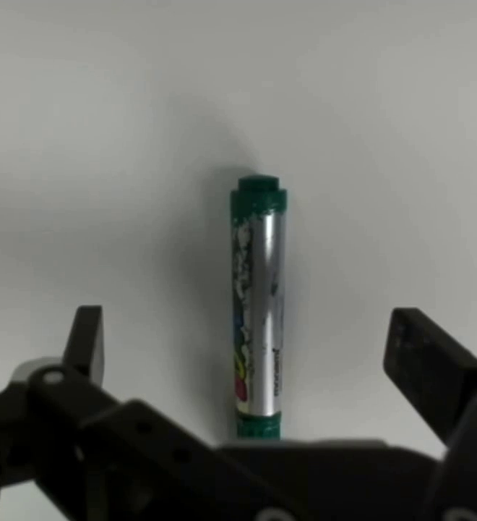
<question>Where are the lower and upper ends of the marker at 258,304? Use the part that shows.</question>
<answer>260,438 and 257,175</answer>
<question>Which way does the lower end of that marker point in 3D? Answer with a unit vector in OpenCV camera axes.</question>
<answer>x=0.02, y=0.97, z=0.22</answer>
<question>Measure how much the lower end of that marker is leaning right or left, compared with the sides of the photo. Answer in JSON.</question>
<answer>{"direction": "right", "degrees": 1}</answer>
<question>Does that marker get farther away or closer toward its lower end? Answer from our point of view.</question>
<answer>farther away</answer>
